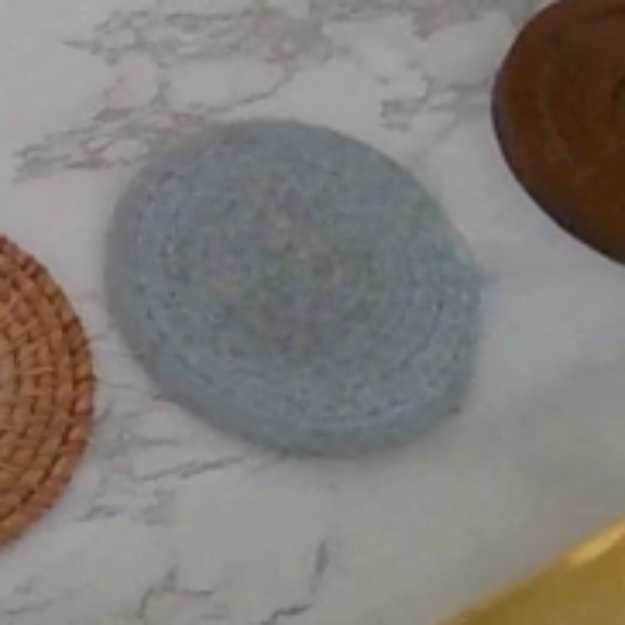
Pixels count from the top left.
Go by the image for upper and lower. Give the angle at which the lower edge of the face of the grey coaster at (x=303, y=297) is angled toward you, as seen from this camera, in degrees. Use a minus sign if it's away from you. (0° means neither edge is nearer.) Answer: 32
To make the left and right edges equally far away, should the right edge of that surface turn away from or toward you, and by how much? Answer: Turn it toward me by 16°
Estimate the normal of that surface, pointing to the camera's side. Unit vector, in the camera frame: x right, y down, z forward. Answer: (0.24, -0.51, -0.83)
